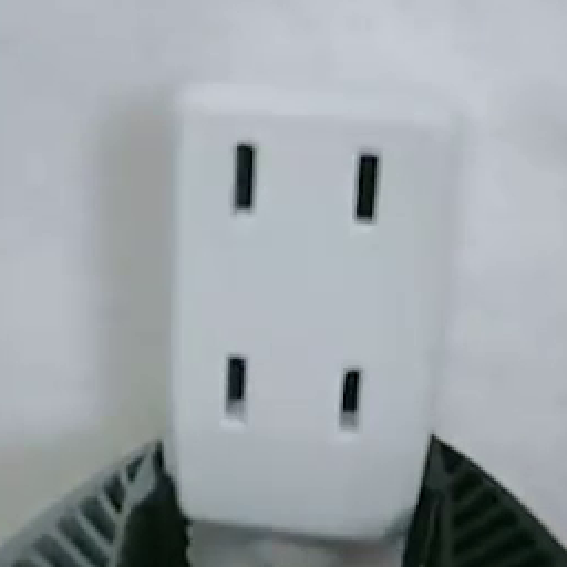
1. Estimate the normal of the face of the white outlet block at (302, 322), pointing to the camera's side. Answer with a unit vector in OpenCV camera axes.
(-0.03, 0.34, -0.94)
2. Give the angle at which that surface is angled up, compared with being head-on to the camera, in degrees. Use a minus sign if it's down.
-22
